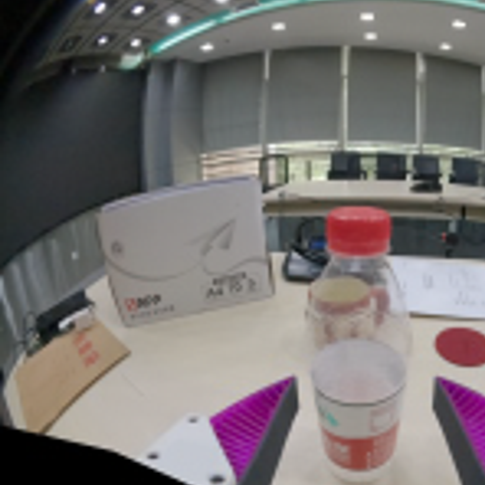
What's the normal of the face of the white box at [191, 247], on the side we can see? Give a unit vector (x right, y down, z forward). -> x=0.11, y=0.28, z=-0.95
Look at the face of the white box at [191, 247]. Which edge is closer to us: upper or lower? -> the upper edge
